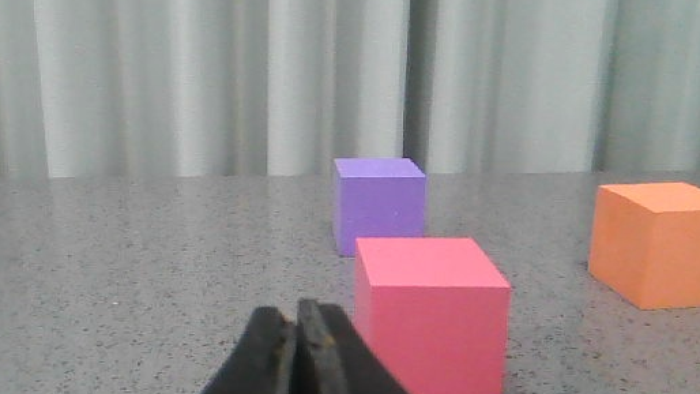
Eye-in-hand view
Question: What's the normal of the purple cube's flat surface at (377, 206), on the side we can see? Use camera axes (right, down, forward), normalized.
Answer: (0.08, 0.30, -0.95)

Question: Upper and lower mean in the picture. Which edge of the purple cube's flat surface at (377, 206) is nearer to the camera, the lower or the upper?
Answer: upper

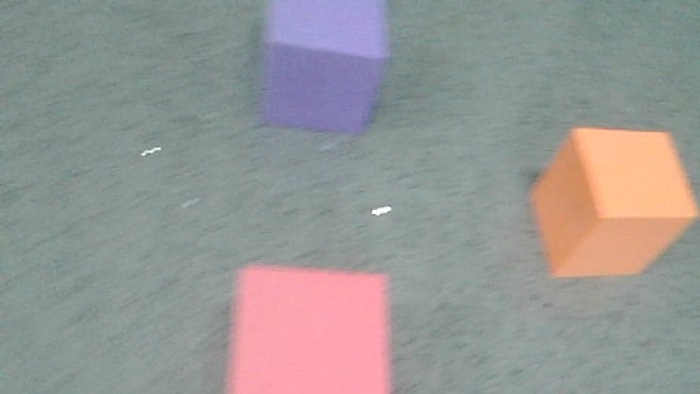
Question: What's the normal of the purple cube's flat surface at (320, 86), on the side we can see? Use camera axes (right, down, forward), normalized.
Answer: (0.10, 0.78, -0.62)

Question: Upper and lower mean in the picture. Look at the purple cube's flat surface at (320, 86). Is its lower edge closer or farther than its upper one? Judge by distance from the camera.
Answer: farther

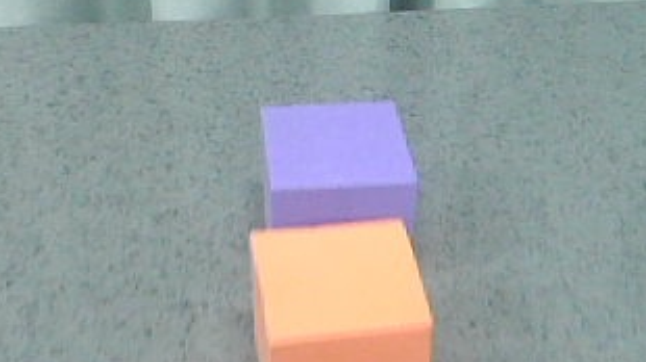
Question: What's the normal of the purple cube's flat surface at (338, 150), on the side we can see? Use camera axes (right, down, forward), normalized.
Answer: (0.01, -0.80, -0.61)

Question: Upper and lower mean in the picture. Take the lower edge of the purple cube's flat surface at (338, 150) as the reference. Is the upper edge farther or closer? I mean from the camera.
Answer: farther

